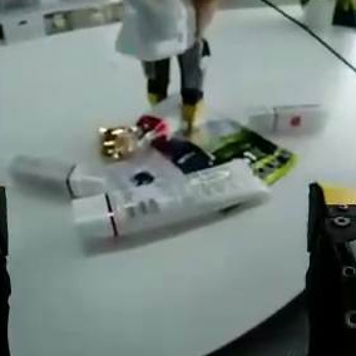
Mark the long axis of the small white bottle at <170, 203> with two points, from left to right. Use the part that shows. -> <74, 221> and <263, 173>
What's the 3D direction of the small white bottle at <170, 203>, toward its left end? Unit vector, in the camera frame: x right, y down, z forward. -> (-0.92, 0.22, -0.33)
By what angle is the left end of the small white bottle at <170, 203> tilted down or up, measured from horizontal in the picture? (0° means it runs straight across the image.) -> 14° down.
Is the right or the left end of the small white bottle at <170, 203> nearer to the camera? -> Left.
